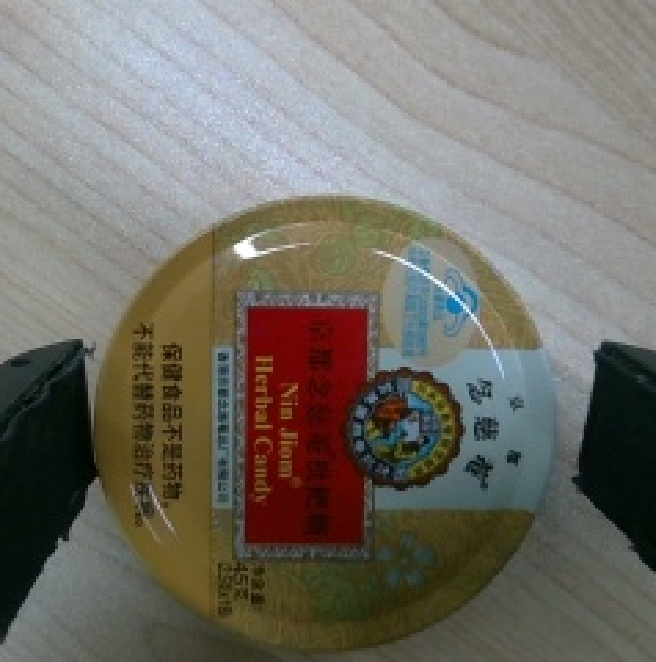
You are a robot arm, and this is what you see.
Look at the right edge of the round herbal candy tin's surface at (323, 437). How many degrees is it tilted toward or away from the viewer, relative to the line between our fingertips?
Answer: 0 degrees.
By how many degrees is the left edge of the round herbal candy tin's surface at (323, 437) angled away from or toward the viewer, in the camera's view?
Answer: Toward by 5 degrees.
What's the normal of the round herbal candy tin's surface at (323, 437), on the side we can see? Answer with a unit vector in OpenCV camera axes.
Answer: x=0.09, y=0.05, z=-0.99
